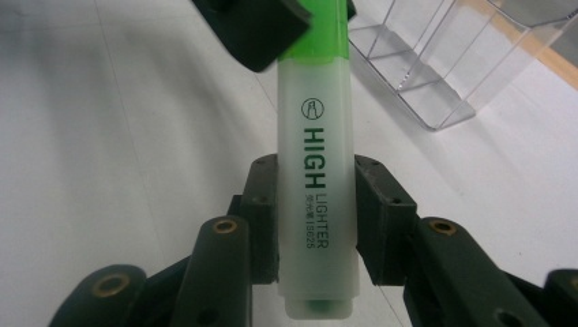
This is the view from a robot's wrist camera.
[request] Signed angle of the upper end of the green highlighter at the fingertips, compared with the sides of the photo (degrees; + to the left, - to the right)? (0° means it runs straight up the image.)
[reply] 0
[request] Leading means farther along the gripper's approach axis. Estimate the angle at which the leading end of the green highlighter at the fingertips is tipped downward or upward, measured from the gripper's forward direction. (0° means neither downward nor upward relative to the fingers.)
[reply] up by 73 deg
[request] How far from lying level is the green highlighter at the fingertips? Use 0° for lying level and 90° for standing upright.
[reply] 34 deg
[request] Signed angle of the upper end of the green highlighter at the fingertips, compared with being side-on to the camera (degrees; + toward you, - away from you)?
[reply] 1
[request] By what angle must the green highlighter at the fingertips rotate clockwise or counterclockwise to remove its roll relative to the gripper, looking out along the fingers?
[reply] turn it CW by 1 deg
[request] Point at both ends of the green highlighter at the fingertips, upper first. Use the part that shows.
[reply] (x=315, y=0) and (x=316, y=319)
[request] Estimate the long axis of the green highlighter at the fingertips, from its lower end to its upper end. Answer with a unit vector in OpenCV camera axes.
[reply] x=0.00, y=-1.00, z=-0.02
